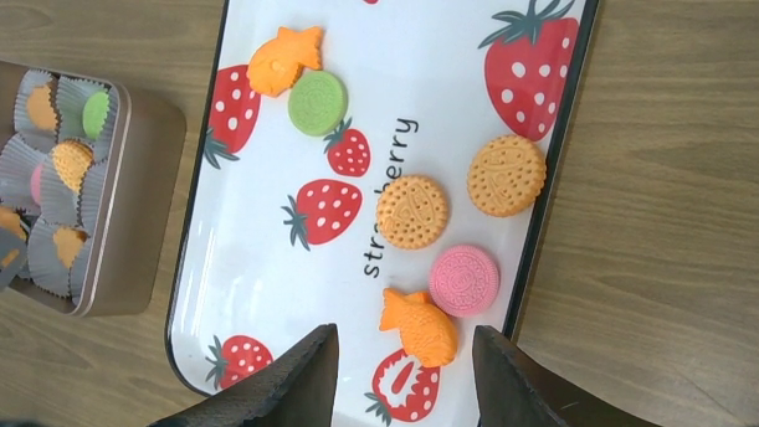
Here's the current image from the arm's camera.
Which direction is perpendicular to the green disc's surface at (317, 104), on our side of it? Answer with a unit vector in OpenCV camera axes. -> [-0.41, -0.08, -0.91]
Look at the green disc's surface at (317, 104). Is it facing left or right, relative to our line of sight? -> left
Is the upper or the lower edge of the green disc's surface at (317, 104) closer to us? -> lower
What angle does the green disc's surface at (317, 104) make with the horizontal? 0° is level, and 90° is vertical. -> 4°
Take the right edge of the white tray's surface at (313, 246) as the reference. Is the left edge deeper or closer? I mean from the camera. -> deeper
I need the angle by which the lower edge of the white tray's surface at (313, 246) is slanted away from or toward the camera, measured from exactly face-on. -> 6° toward
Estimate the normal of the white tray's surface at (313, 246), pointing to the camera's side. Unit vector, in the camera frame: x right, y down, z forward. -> [-0.43, -0.14, -0.89]
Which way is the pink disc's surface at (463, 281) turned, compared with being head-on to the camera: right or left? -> left
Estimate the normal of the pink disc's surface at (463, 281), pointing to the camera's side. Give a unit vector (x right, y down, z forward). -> [-0.47, -0.16, -0.87]
